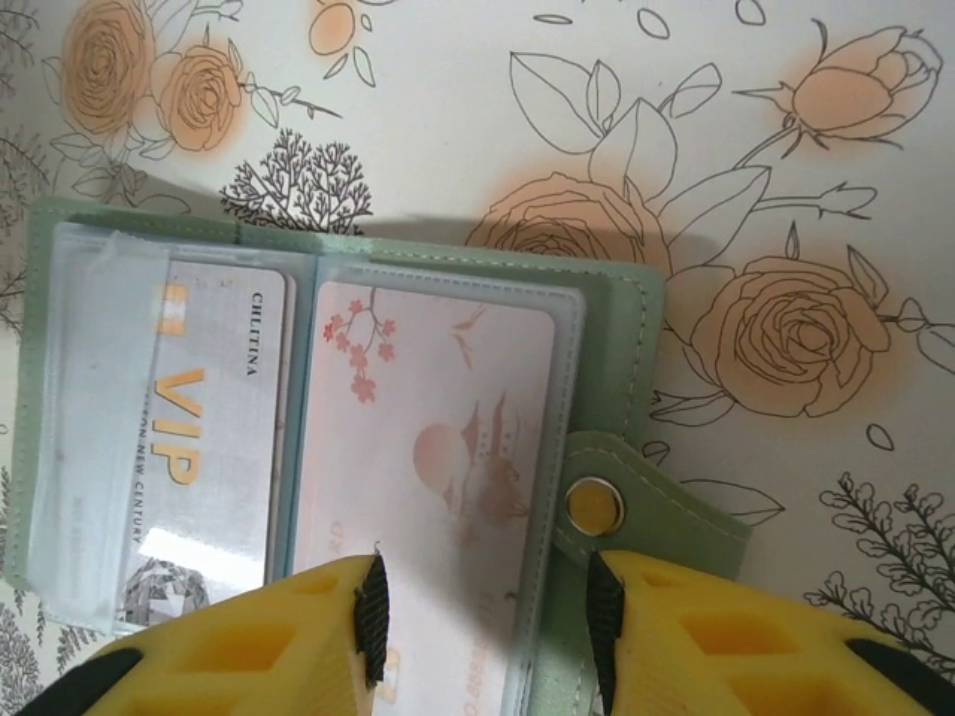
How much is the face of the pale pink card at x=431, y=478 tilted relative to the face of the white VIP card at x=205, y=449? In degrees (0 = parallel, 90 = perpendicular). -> 11 degrees.
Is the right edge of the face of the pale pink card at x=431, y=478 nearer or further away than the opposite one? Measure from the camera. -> Nearer.
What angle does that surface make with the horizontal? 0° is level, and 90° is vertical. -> 2 degrees.
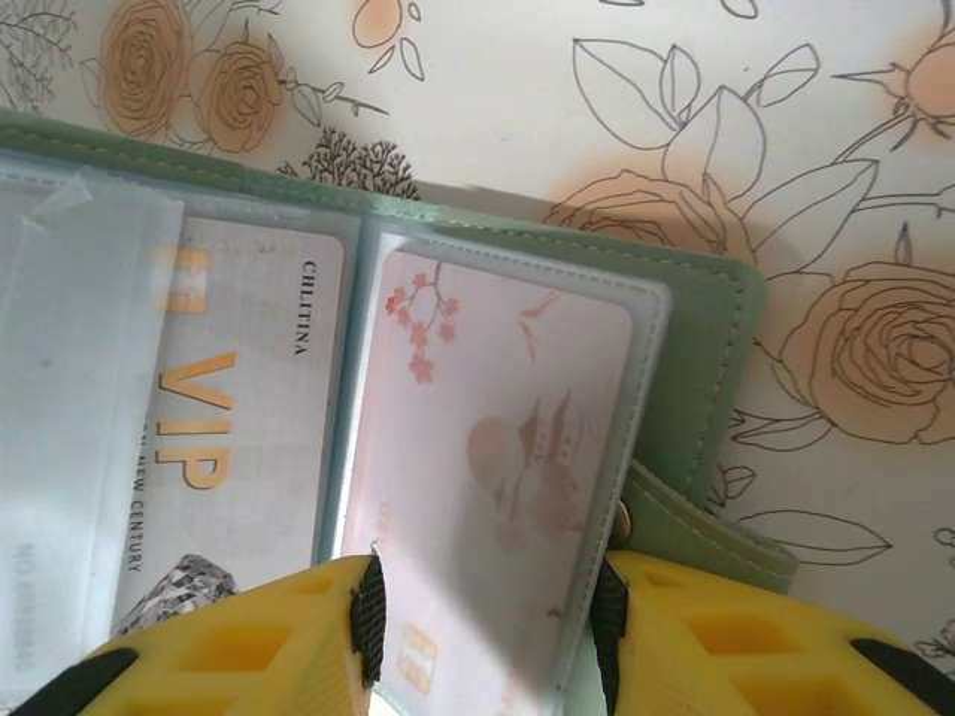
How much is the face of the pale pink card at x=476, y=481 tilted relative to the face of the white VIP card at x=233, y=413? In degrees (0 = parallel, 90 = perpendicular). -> 74 degrees.
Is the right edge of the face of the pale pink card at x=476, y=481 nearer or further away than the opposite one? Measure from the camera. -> Nearer.
